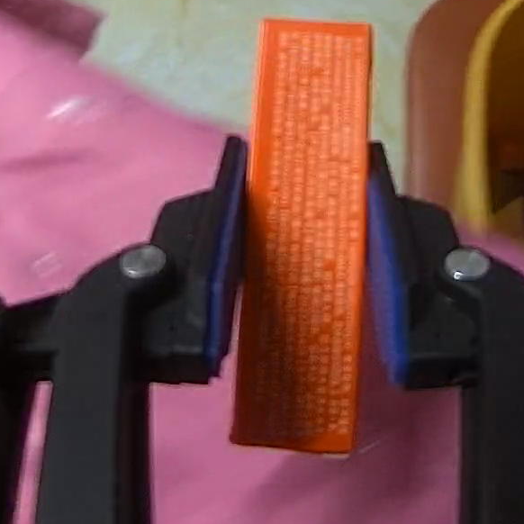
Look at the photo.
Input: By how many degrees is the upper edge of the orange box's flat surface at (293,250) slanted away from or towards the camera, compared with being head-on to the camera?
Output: 2° away
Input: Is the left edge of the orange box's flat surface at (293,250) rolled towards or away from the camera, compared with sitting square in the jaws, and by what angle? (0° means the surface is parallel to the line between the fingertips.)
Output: 1° away
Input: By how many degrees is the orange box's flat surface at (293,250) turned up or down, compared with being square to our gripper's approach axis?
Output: 40° up
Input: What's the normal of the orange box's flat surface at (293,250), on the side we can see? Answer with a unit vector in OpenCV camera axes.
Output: (-0.07, -0.01, -1.00)
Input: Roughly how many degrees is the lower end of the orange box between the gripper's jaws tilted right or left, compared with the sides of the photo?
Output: 4° left
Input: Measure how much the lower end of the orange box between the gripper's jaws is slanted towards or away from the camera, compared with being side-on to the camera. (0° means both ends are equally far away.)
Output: 4° towards
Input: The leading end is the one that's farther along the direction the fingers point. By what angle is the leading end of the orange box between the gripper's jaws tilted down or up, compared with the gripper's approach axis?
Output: 50° up
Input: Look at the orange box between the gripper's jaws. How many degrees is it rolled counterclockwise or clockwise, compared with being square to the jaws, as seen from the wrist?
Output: 5° clockwise
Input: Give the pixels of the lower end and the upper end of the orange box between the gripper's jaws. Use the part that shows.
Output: (290,453) and (320,20)
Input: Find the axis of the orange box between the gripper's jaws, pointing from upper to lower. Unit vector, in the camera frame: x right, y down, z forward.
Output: (-0.08, 1.00, -0.01)
